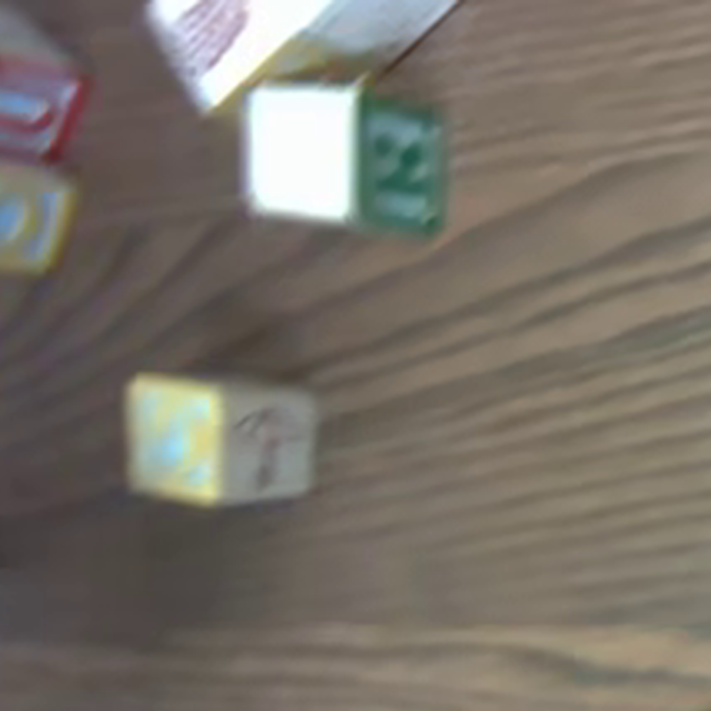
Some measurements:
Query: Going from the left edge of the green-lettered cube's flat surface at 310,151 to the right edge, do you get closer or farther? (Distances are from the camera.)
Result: closer
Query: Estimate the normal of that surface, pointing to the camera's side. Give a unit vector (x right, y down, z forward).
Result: x=-0.69, y=0.02, z=-0.72
